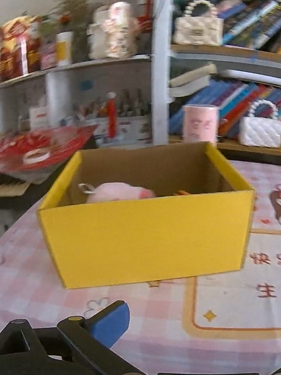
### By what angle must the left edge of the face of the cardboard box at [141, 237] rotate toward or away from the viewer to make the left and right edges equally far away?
Turn it 3° away from the viewer.

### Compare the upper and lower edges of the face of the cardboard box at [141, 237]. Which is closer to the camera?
The upper edge.

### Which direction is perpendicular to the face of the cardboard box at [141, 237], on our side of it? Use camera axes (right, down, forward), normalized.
(0.02, 0.42, -0.91)

